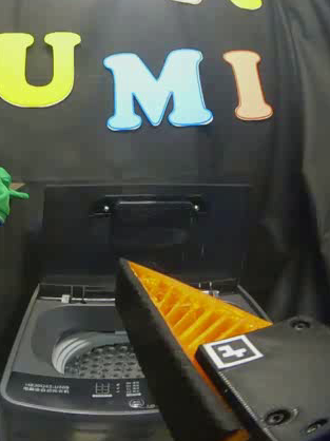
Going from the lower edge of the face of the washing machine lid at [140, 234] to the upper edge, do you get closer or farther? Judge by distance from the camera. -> closer
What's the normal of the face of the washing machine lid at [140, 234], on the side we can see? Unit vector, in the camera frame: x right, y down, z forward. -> [0.18, 0.21, -0.96]
